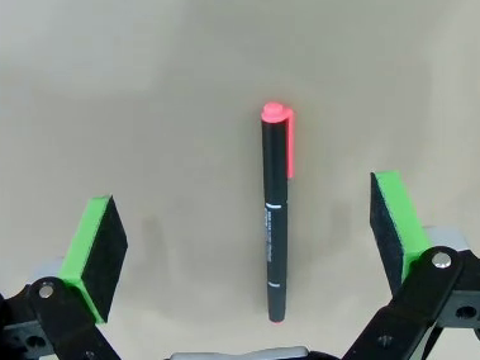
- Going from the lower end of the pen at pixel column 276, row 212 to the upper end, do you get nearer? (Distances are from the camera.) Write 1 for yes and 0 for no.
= 1
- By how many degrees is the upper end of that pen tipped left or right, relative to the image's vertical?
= 0°.
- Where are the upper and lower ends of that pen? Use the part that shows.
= column 275, row 102 and column 276, row 322
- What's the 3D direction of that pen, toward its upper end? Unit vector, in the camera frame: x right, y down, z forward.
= [-0.05, -0.84, -0.54]
